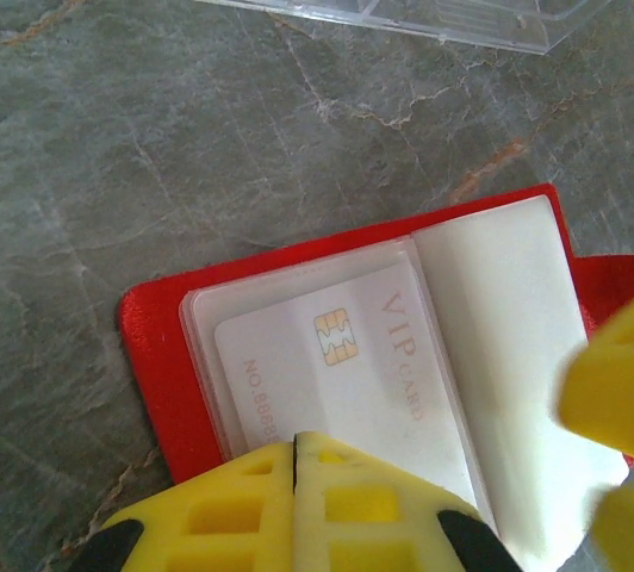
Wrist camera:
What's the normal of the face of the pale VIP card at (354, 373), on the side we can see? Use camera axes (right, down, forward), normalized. (0.47, -0.13, -0.87)
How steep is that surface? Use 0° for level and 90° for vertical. 5 degrees
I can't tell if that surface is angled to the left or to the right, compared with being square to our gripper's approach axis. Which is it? right
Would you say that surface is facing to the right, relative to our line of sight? yes
